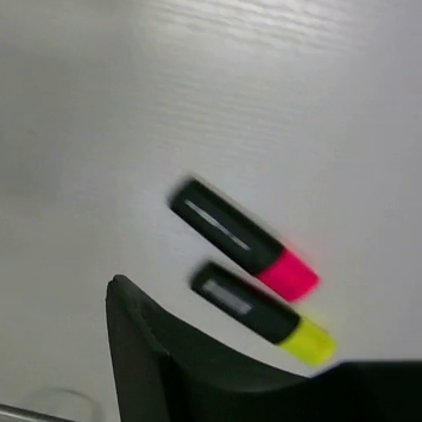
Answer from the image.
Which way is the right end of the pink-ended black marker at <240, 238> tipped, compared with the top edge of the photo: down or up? down
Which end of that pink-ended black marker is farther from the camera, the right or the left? the right end
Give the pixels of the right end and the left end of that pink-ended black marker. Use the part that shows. <308, 294> and <179, 188>
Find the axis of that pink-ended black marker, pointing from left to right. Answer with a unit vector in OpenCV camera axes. (0.73, 0.62, 0.30)
